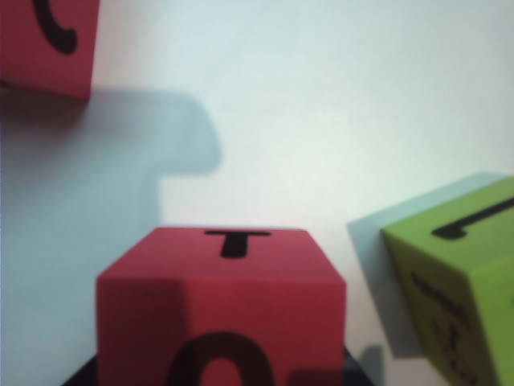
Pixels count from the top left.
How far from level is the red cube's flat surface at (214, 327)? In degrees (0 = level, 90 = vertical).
1°

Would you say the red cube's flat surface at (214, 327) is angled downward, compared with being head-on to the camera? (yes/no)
yes

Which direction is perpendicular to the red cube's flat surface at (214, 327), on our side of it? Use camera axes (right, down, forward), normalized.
x=0.03, y=0.09, z=-1.00

